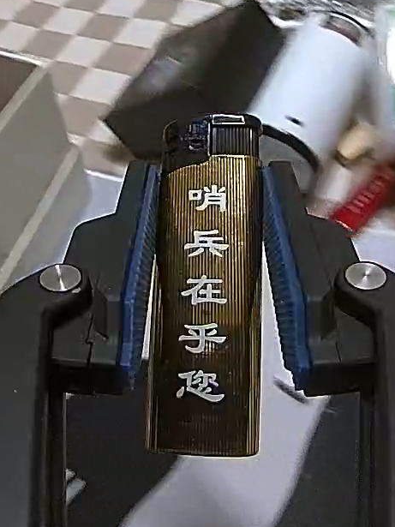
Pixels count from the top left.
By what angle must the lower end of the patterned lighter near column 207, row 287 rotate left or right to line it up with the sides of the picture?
turn it right by 2°
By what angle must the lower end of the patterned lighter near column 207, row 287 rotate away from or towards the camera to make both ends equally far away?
turn it away from the camera by 6°
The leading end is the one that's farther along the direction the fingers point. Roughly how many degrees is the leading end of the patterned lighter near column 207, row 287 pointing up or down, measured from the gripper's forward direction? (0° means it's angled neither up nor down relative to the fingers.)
up by 44°
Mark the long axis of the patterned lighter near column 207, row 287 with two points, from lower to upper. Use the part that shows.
column 200, row 455 and column 213, row 115
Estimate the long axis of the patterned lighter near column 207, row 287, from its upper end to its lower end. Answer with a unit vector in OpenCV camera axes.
x=-0.04, y=0.99, z=-0.13
